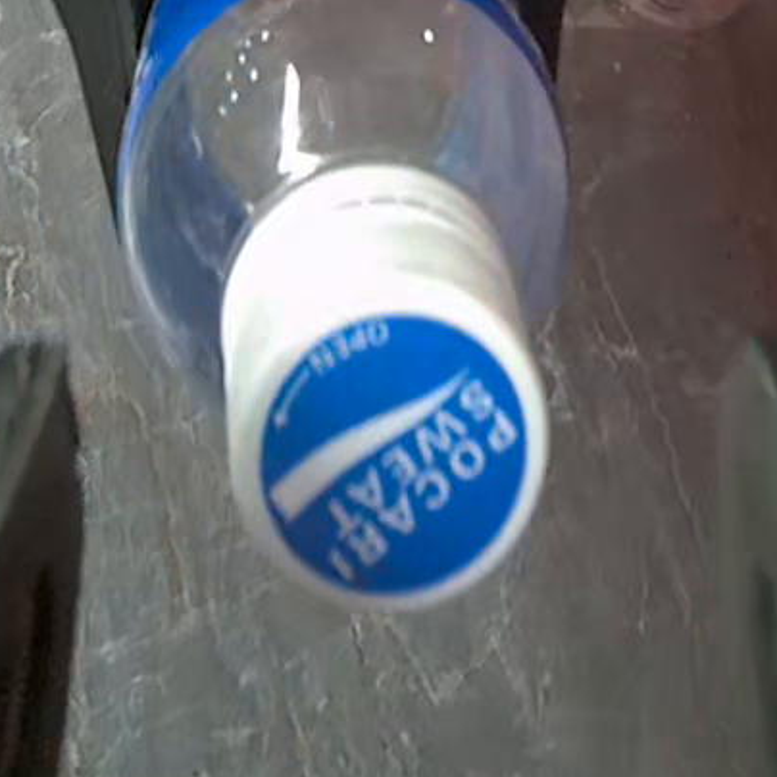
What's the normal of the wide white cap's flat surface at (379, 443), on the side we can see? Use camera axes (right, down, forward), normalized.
x=0.01, y=0.55, z=-0.84

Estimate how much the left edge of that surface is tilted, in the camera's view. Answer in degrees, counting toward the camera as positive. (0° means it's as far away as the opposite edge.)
1

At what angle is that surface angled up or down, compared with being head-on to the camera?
35 degrees down.

